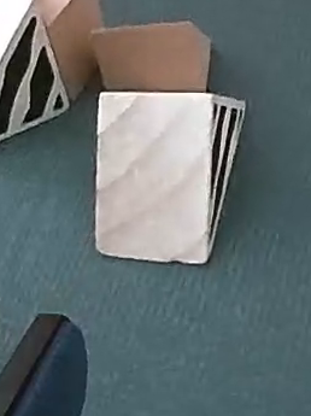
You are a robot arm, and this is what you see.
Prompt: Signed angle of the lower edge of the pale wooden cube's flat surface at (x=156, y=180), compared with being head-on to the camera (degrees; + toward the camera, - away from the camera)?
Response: -1

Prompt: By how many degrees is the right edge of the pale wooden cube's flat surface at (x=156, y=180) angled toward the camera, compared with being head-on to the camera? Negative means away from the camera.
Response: 19

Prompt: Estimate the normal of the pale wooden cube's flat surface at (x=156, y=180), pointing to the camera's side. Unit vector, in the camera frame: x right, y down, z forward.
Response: [-0.33, 0.05, -0.94]

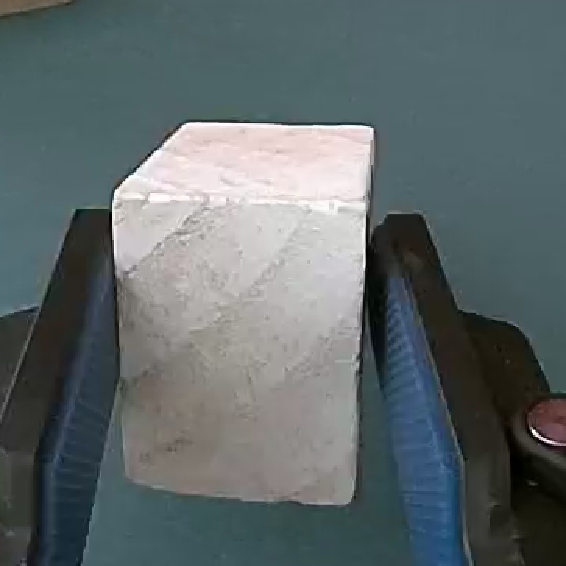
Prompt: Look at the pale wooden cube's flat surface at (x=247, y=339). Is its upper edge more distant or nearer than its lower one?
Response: nearer

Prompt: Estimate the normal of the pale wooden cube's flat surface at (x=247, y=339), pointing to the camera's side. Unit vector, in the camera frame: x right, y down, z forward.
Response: [-0.13, 0.35, -0.93]

